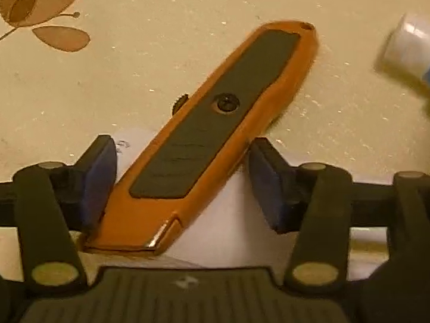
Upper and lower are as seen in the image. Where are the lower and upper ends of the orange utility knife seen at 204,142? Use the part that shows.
99,259 and 305,19
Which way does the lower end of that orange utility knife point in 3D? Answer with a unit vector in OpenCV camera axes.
[-0.51, 0.64, -0.58]
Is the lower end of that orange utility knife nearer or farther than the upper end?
nearer
